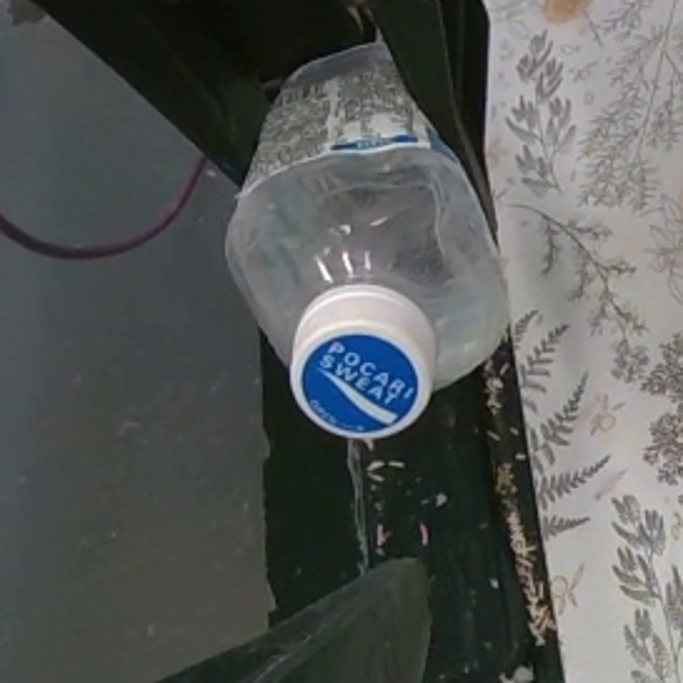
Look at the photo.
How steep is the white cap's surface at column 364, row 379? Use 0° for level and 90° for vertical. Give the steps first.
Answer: Normal (right, down, forward): [-0.09, 0.37, -0.93]
Up: [-0.61, -0.44, -0.66]
Result: 59°
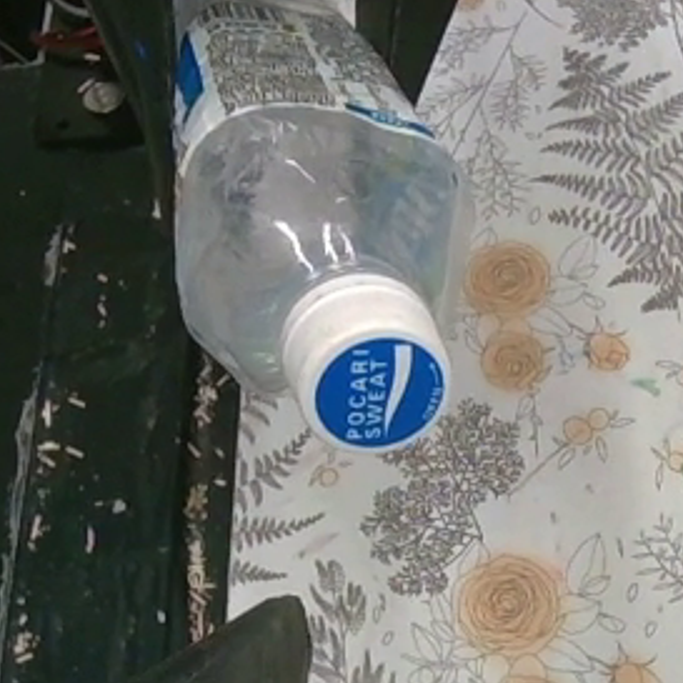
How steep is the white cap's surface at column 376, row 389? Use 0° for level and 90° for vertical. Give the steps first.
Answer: Normal (right, down, forward): [0.18, 0.48, -0.86]
Up: [-0.22, -0.52, -0.83]
Result: 65°
